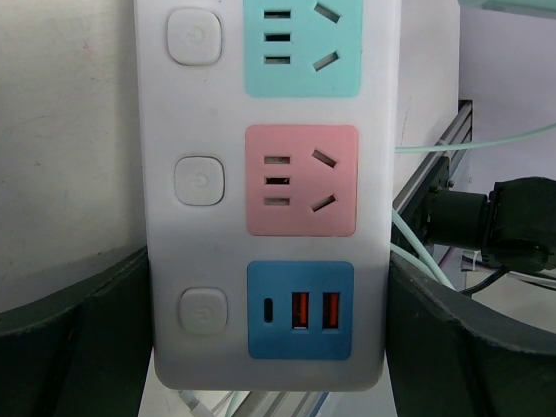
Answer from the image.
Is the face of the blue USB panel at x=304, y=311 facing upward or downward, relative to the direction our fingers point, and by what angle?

up by 41°

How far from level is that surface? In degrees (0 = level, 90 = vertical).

59°

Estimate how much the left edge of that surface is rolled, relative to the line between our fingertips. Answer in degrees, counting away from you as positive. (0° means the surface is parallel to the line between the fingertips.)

3

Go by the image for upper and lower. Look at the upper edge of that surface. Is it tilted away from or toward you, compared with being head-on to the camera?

toward

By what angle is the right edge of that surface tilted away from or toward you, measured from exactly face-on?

toward by 1°

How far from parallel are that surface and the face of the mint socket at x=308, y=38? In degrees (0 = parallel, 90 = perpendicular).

1°

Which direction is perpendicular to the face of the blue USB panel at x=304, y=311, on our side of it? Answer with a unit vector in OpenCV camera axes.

(-0.08, 0.16, -0.98)

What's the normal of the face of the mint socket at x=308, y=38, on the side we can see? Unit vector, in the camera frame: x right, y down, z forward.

(-0.06, 0.16, -0.99)

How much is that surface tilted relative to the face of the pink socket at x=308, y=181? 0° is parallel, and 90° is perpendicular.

0°

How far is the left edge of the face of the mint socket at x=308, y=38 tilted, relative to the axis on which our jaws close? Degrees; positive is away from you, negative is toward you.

1

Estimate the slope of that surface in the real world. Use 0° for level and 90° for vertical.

57°

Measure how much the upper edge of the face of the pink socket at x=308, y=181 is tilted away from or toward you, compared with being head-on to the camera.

toward by 6°

